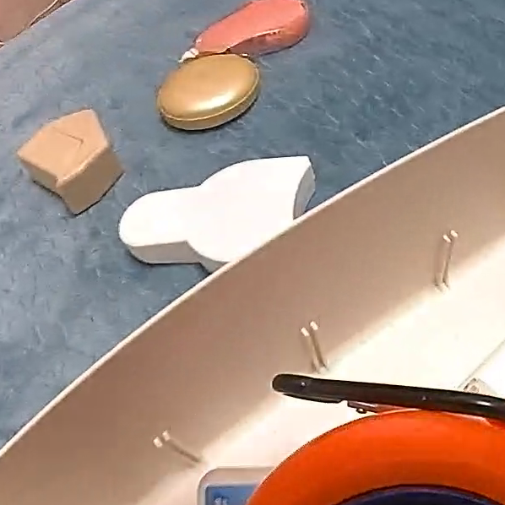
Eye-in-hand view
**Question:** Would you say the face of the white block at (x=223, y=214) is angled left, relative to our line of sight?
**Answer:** Yes.

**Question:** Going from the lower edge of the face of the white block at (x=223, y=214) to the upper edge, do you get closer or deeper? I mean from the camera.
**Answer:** Deeper.

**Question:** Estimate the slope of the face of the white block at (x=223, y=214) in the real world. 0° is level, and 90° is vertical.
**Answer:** 3 degrees.

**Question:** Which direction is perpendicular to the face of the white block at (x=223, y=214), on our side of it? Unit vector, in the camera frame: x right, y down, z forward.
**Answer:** (-0.25, -0.51, -0.82)

